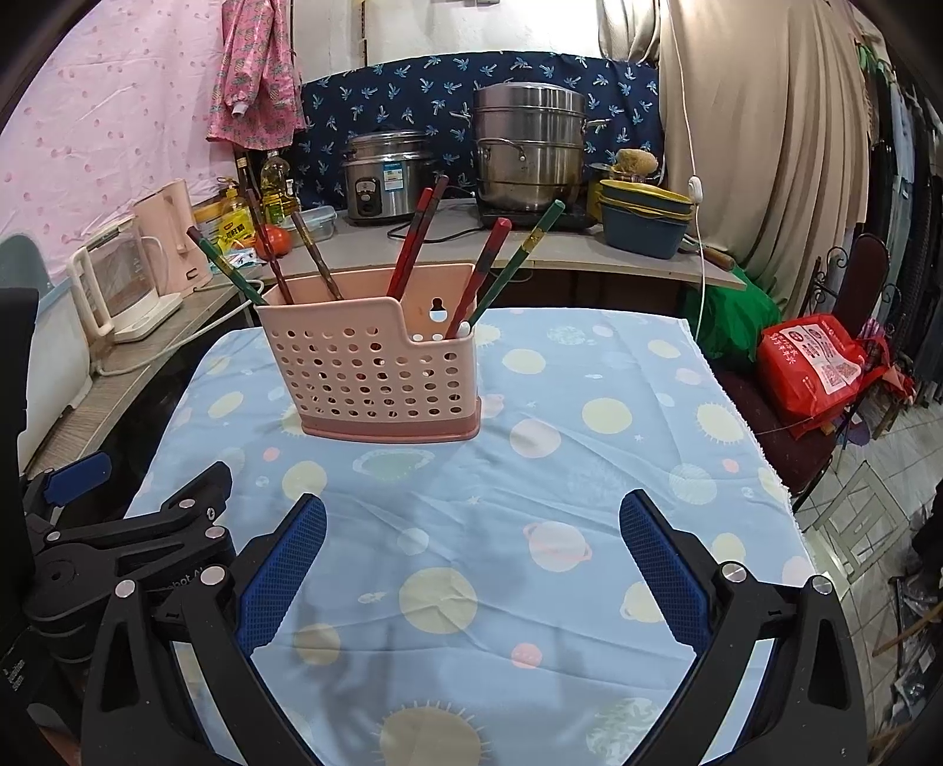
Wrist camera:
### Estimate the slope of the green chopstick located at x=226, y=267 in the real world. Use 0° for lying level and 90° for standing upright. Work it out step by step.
Ends: lower x=264, y=307; upper x=189, y=227
Axis, upper to lower (right, down, forward): [0.40, 0.56, 0.73]
Up: [-0.04, -0.79, -0.62]
Result: 65°.

